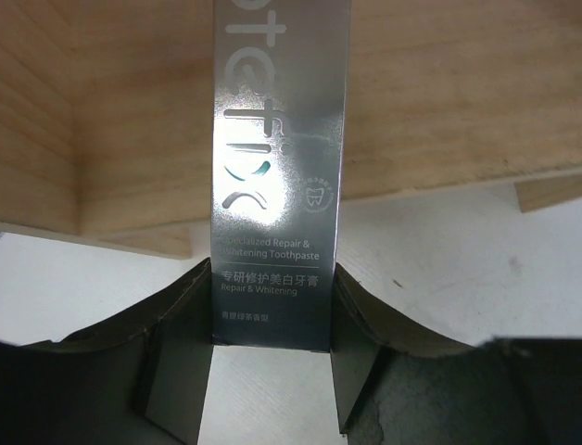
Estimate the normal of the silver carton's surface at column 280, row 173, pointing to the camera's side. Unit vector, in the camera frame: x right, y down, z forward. x=-0.06, y=0.12, z=-0.99
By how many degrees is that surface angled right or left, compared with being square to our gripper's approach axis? left by 5°
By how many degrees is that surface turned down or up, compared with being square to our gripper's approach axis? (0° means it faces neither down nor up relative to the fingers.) up by 43°
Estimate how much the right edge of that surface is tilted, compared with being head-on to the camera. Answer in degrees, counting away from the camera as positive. -5
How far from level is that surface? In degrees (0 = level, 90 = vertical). 16°
